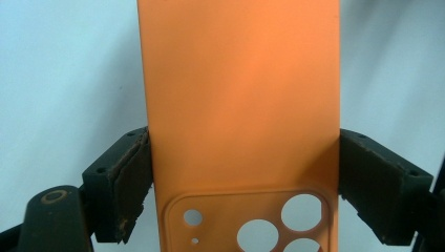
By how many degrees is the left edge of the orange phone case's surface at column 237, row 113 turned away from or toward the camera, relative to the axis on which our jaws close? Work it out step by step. Normal (right, down, forward): (-0.01, 0.08, -1.00)
Line between the fingertips: (1.00, 0.00, 0.00)
Result: 0°
